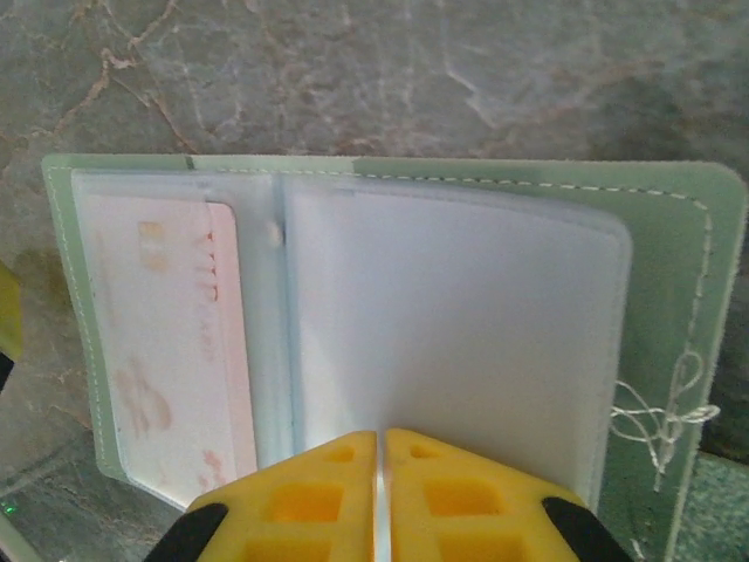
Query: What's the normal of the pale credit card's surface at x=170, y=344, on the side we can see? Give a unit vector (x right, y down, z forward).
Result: (-0.52, 0.22, -0.83)
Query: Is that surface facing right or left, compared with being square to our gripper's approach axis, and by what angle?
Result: 31 deg left
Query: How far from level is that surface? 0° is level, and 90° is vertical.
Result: 0 deg
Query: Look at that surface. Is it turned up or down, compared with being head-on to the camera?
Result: Down
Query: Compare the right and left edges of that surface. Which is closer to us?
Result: Right
